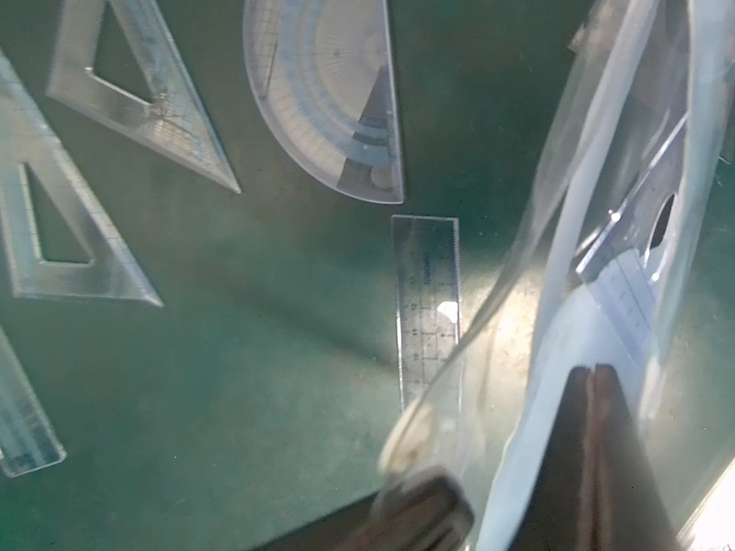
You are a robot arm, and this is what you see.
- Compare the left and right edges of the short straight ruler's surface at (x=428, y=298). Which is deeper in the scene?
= left
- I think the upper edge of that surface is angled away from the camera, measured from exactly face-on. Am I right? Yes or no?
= no
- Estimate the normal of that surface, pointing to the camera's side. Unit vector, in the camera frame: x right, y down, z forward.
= [-0.51, 0.38, -0.77]
